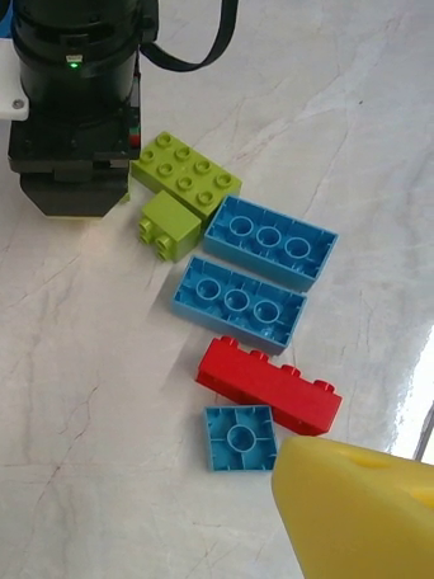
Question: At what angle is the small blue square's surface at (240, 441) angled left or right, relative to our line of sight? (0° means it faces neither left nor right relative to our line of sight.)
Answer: Right by 5°

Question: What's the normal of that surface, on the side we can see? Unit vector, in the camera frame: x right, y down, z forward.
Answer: x=0.05, y=-0.29, z=-0.96

